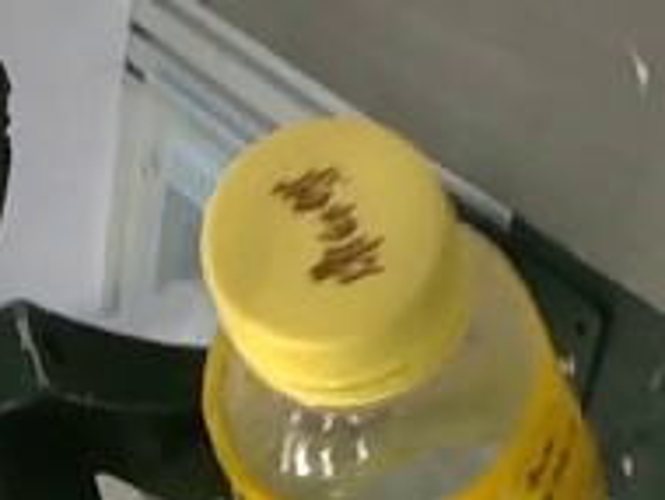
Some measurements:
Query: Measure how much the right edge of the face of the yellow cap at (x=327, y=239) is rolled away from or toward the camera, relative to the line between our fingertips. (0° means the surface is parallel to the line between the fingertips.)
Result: Away by 3 degrees
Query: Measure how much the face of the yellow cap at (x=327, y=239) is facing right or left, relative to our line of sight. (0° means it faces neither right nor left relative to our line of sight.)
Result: 0 degrees
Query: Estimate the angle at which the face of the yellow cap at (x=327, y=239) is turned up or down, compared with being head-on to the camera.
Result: Up by 2 degrees
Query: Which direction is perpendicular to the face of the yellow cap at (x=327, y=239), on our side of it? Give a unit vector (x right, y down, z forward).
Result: [0.01, -0.04, -1.00]
